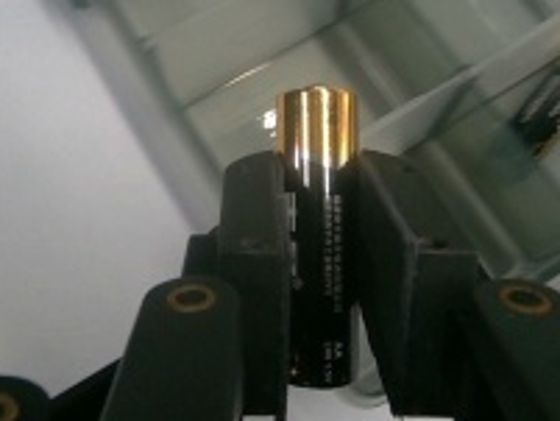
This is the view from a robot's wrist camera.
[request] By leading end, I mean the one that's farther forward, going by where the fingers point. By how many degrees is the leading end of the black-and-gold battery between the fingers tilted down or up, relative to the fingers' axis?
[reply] Up by 63°
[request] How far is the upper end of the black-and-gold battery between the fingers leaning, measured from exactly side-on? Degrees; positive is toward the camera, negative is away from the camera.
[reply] -4
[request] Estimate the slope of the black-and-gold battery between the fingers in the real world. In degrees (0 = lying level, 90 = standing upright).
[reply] 8°
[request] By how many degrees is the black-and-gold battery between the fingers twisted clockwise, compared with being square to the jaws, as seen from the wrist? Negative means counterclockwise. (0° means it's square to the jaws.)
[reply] 0
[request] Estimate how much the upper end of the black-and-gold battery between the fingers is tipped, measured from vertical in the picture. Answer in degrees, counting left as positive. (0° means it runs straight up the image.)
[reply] 1
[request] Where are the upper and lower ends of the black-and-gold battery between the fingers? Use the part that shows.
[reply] (316, 87) and (321, 386)
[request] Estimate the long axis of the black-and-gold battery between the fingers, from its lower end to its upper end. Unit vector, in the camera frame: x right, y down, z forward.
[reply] (-0.01, -1.00, 0.10)
